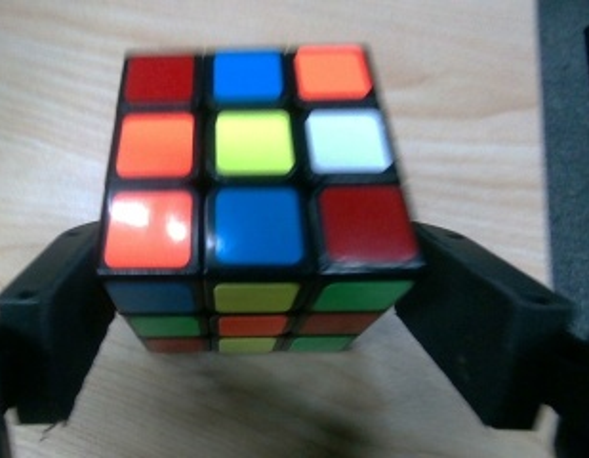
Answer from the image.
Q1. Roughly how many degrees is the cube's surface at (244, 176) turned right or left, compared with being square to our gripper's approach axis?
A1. left by 2°

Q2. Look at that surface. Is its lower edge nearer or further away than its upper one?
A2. nearer

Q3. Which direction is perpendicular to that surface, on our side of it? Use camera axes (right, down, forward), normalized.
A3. x=0.15, y=-0.43, z=-0.89

